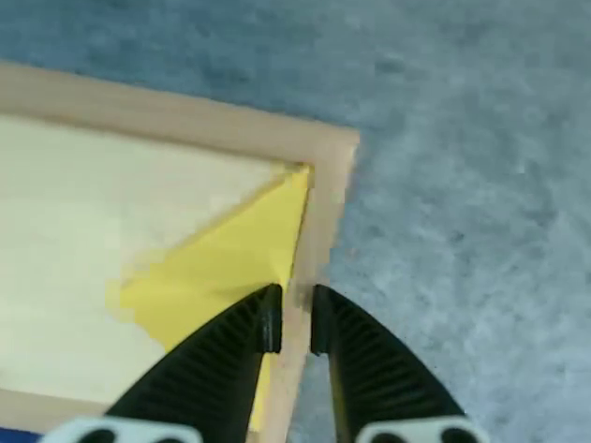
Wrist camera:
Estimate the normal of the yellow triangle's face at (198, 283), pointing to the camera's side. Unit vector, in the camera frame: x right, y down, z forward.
[-0.12, 0.34, -0.93]
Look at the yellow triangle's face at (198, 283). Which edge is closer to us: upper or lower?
Upper.
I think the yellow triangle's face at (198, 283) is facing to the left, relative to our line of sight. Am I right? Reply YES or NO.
YES
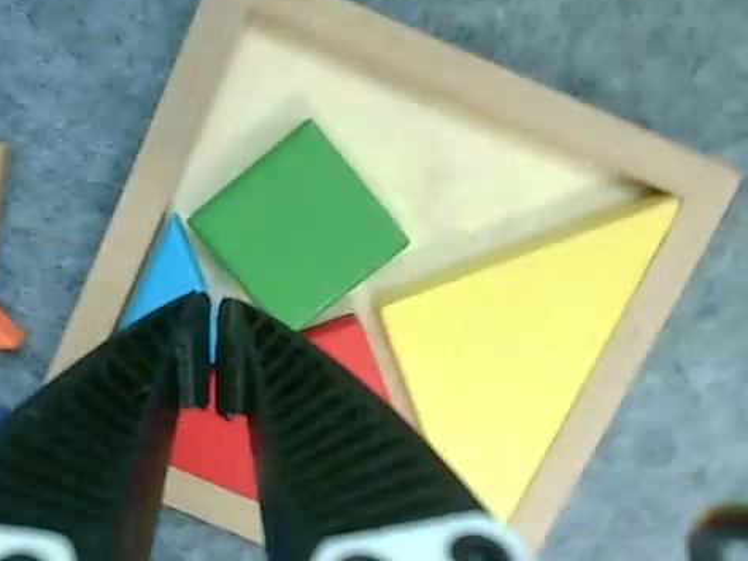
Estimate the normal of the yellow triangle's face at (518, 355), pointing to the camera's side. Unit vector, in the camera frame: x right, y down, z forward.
[0.11, 0.26, -0.96]
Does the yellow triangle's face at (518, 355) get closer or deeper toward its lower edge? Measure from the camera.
Deeper.
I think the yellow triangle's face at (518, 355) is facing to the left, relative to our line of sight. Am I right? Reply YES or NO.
NO
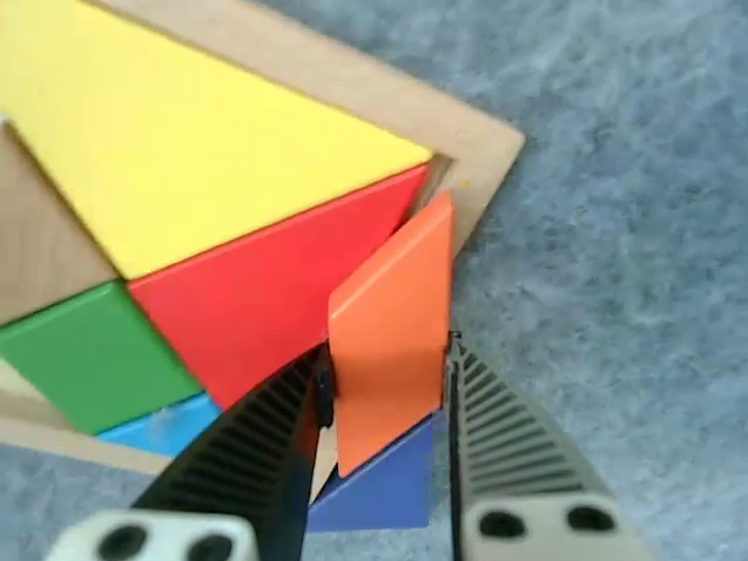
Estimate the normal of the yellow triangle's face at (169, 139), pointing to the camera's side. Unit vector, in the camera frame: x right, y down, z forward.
[0.03, 0.50, -0.86]
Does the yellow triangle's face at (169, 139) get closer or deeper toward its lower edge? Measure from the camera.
Deeper.
